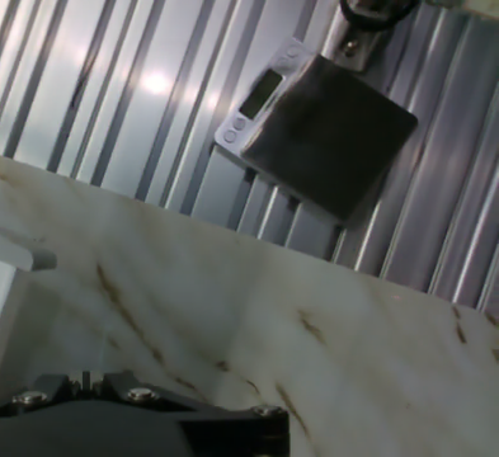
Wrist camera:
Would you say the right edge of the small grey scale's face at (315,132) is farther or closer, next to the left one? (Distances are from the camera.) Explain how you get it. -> Normal (right, down, forward): (0.17, -0.05, -0.98)
Result: Farther
